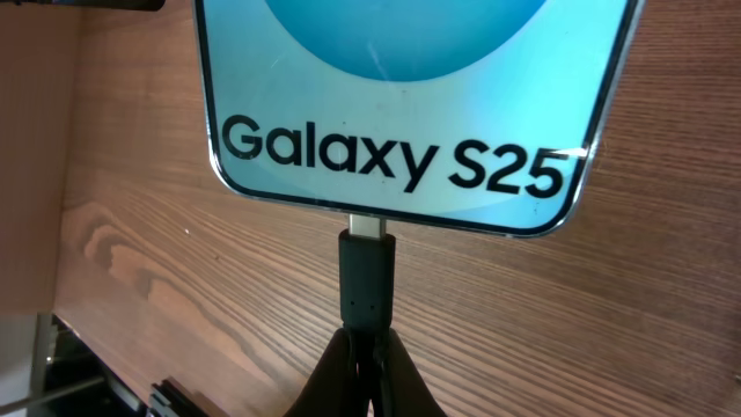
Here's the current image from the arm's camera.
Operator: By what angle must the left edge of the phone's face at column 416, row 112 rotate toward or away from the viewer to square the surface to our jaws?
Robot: turn it 14° toward the viewer
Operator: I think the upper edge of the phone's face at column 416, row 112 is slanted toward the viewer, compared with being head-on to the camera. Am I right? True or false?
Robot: true
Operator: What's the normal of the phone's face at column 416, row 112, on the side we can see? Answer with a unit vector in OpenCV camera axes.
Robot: x=-0.23, y=0.38, z=-0.90
